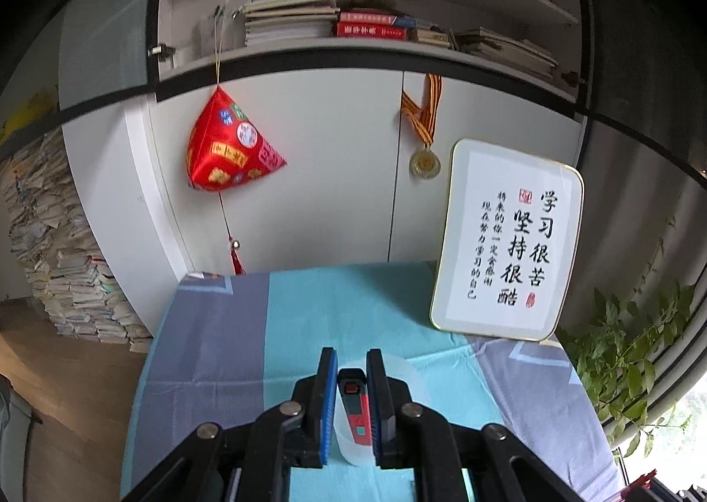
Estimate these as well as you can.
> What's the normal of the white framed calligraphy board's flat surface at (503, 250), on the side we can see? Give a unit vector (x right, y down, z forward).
x=-0.17, y=0.16, z=-0.97
